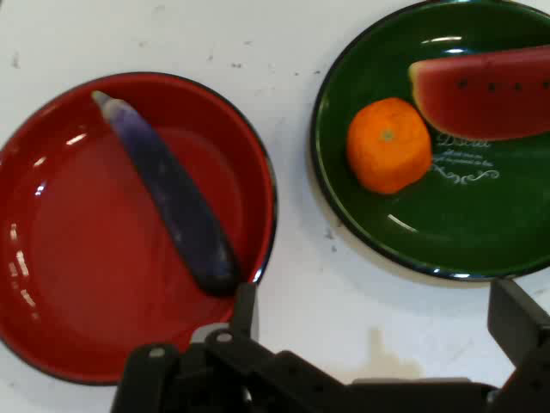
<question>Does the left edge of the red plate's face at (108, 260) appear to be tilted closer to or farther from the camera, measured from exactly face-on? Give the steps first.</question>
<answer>Normal (right, down, forward): (-0.13, -0.28, -0.95)
Result: Farther from the camera.</answer>
